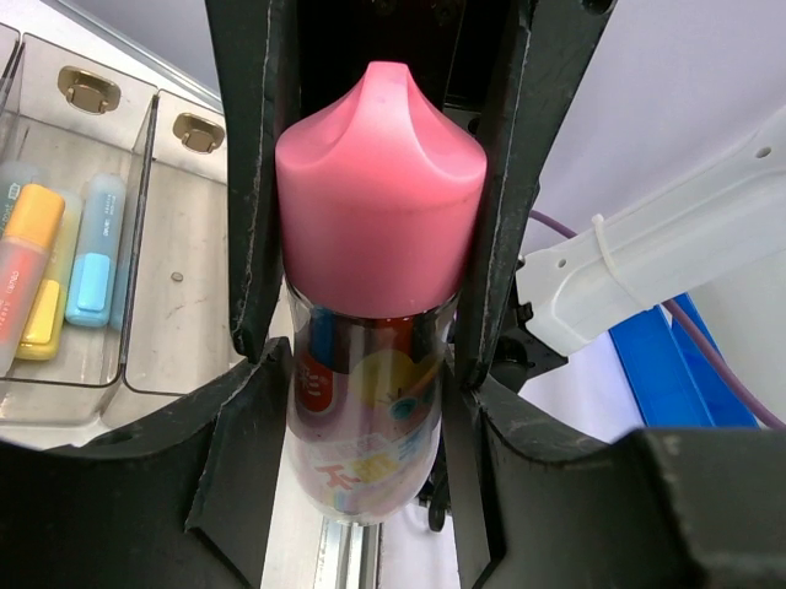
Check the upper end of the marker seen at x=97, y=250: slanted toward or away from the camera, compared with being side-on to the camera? away from the camera
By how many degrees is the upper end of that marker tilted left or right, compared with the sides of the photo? 9 degrees right
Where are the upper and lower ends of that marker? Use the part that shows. x=109, y=174 and x=85, y=326
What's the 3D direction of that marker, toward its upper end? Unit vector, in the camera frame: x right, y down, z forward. (-0.20, -0.83, 0.52)
